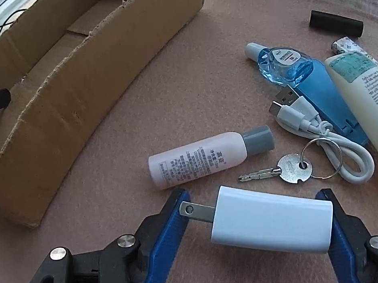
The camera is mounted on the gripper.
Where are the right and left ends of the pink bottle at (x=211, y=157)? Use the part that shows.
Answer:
(x=272, y=135) and (x=150, y=178)
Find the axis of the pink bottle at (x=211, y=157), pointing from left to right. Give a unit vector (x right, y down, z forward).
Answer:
[0.95, -0.32, 0.01]
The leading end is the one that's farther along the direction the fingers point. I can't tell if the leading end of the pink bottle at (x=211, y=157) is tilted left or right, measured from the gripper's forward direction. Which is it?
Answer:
right
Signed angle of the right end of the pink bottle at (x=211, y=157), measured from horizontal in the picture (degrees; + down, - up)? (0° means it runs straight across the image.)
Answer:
-19
